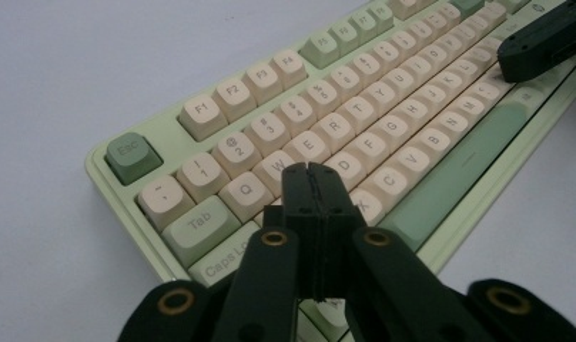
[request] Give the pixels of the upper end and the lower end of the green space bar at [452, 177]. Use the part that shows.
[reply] [519, 104] and [395, 240]
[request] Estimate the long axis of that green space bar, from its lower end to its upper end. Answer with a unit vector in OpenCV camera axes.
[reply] x=0.72, y=-0.55, z=0.43
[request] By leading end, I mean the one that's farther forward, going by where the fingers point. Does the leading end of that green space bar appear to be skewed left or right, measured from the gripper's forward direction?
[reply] Right.
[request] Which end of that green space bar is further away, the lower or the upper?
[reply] The upper end.
